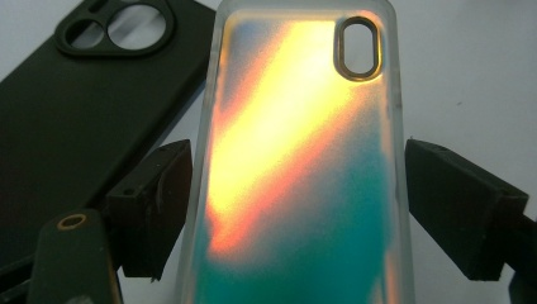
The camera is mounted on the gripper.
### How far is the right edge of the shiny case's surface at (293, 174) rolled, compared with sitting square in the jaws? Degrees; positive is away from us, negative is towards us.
-2

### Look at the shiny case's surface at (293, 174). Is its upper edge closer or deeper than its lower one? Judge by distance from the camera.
deeper

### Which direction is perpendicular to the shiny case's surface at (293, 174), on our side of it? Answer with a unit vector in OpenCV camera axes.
x=-0.03, y=-0.26, z=-0.96

